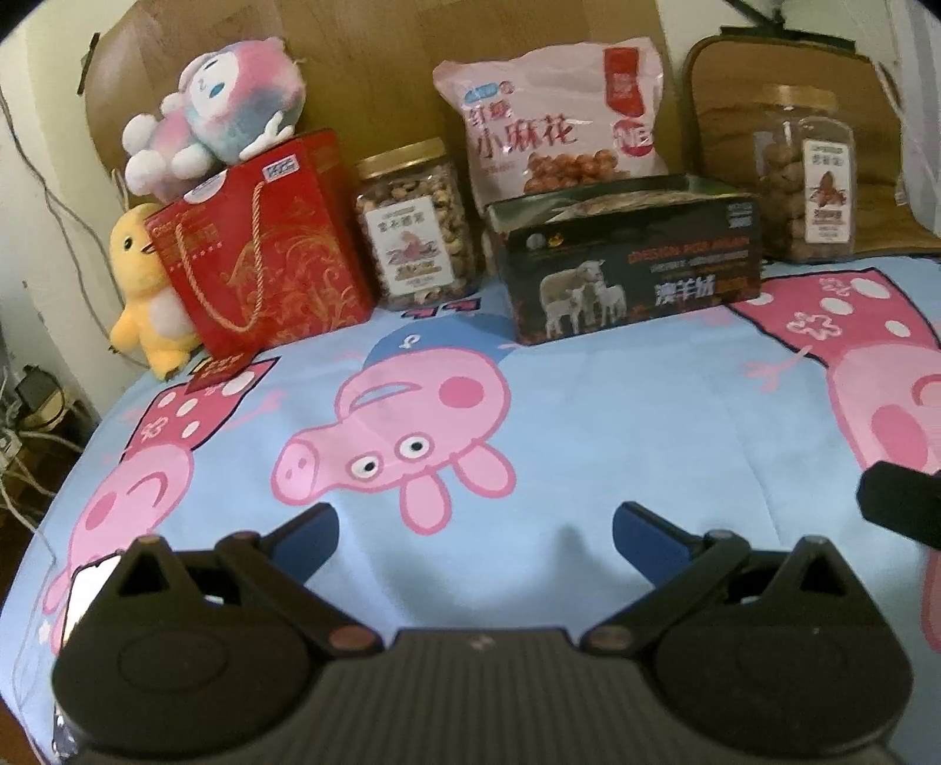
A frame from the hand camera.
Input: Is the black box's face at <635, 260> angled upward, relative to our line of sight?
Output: nope
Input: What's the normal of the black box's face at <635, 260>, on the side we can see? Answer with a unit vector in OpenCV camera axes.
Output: x=0.04, y=0.52, z=-0.85
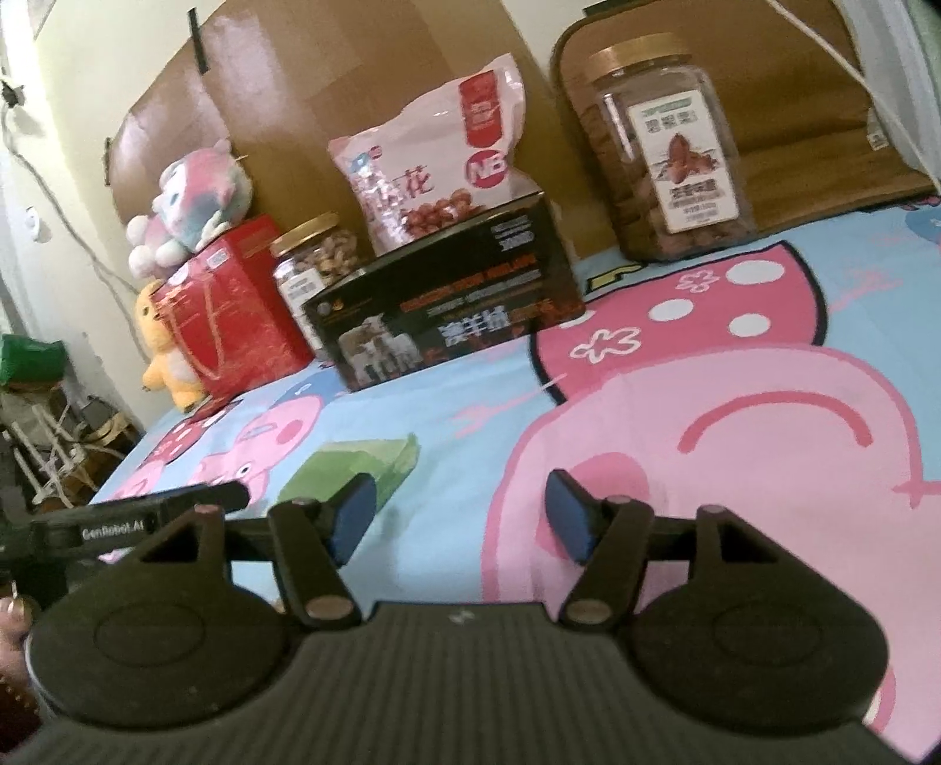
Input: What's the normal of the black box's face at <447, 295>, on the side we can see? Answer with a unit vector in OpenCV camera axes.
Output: x=-0.16, y=0.48, z=-0.86
